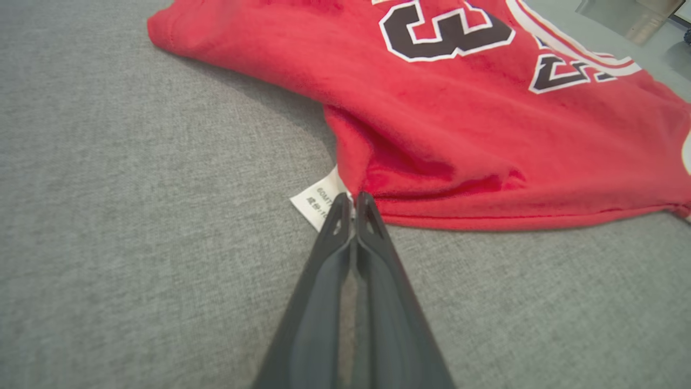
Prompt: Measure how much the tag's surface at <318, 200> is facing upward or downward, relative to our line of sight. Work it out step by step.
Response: Normal (right, down, forward): (0.15, -0.54, -0.83)
Result: up by 31 degrees

